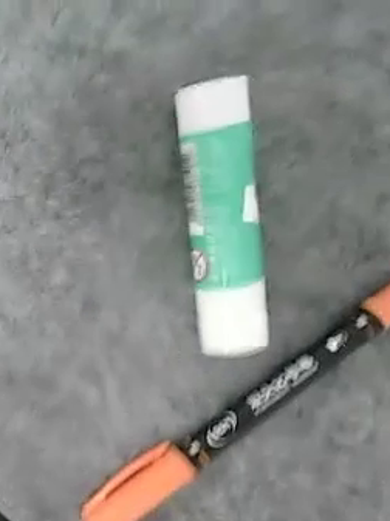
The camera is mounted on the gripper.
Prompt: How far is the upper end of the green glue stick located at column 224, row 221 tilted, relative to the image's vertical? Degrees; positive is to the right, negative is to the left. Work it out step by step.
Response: Ends: upper column 208, row 80; lower column 238, row 355
Result: -6

